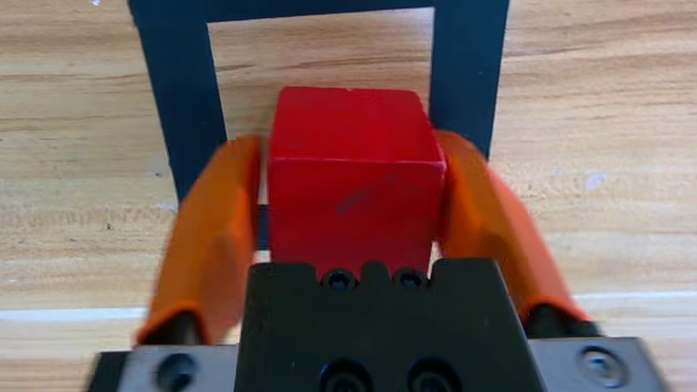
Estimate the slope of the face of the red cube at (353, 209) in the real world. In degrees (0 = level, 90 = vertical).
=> 3°
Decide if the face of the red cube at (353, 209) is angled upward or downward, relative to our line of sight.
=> Downward
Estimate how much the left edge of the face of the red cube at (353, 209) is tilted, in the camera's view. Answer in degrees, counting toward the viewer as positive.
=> 1
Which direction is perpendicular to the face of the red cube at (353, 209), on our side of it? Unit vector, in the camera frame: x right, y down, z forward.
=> [0.01, 0.56, -0.83]
